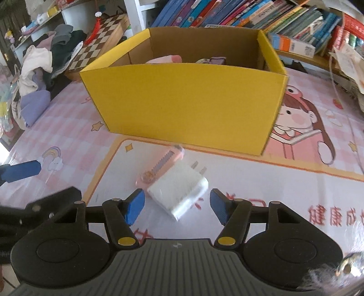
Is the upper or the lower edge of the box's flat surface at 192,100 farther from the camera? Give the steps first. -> Normal (right, down, forward): [-0.28, 0.78, -0.56]
Result: lower
